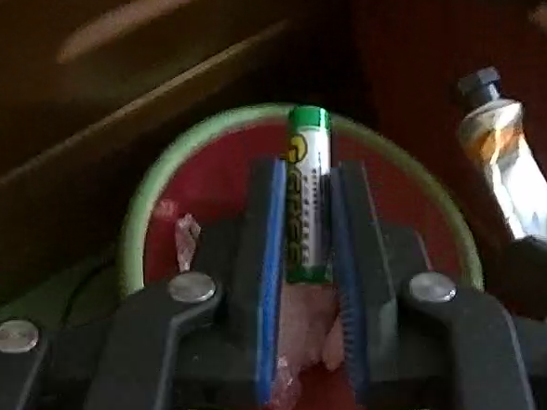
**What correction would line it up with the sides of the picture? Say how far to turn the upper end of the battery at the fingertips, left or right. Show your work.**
Ends: upper <308, 105>; lower <306, 283>
Result: turn it left by 1°

